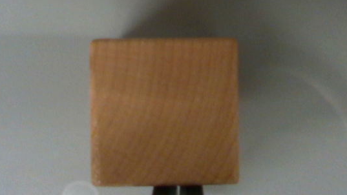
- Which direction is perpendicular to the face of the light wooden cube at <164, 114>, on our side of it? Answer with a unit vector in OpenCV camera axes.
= (-0.03, 0.15, -0.99)
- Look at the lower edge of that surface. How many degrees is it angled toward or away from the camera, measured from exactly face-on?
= 11 degrees away
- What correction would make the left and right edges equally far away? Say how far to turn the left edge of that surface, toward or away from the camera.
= turn it 3 degrees toward the camera
